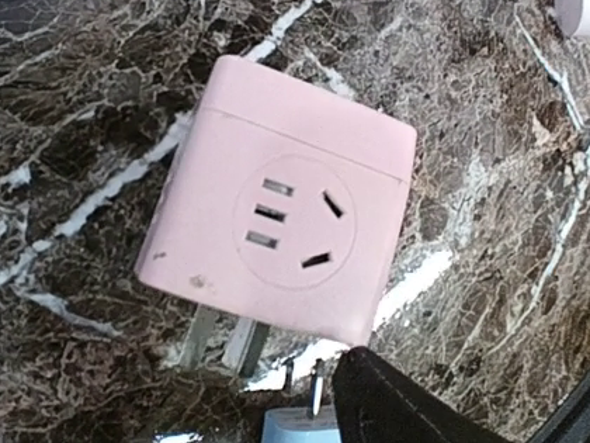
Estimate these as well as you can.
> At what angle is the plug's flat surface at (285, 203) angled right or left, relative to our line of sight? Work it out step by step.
Normal (right, down, forward): [0.35, -0.05, -0.94]
Result: Right by 19 degrees.
